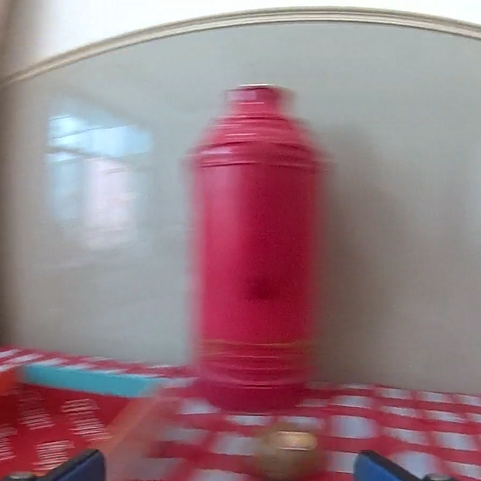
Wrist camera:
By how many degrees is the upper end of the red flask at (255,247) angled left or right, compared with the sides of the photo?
1 deg right

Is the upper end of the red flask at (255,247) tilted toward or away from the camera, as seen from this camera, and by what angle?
1 deg toward

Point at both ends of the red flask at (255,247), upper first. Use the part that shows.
(255,85) and (252,411)

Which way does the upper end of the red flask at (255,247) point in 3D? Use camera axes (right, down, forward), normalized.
(0.01, -1.00, 0.00)

